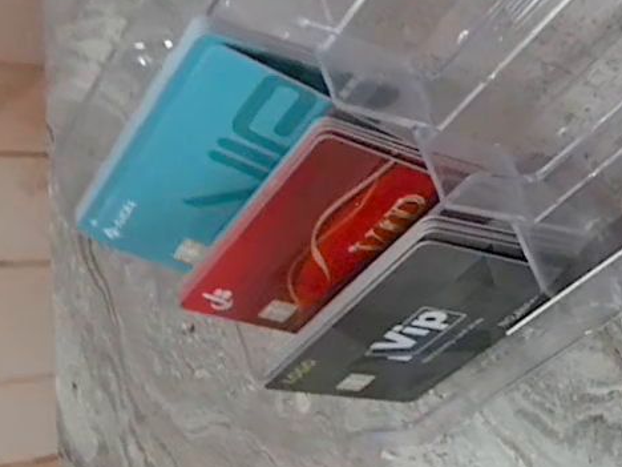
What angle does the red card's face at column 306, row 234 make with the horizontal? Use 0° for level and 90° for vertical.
70 degrees.

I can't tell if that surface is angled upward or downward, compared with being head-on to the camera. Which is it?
Downward.

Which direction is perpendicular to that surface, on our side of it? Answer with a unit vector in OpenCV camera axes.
[-0.01, 0.83, -0.55]

